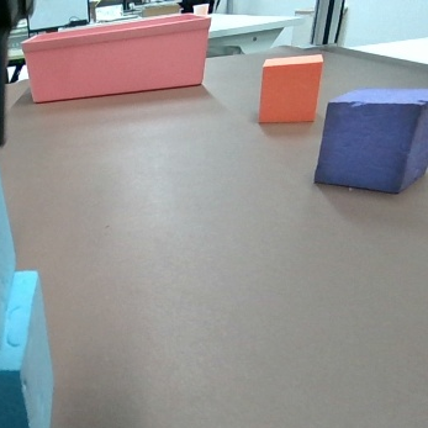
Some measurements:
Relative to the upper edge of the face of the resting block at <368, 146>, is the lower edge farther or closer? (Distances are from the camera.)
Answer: farther
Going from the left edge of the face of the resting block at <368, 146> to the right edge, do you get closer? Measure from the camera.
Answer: yep
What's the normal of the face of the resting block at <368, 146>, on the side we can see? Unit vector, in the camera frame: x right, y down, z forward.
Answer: [-0.50, 0.32, -0.80]
